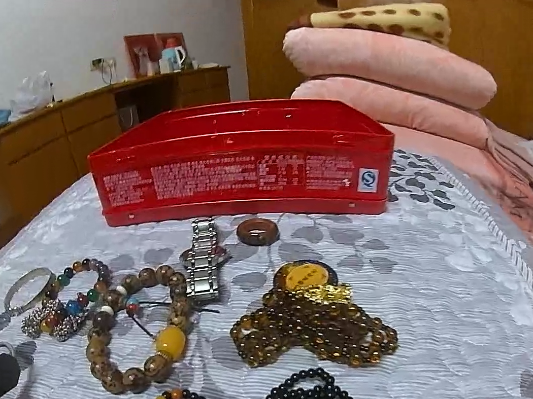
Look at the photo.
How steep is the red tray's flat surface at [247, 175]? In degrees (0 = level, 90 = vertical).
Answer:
89°
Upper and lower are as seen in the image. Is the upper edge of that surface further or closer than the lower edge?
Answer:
Closer
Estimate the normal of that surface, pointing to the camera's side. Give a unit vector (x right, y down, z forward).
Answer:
(-0.02, 0.40, -0.91)
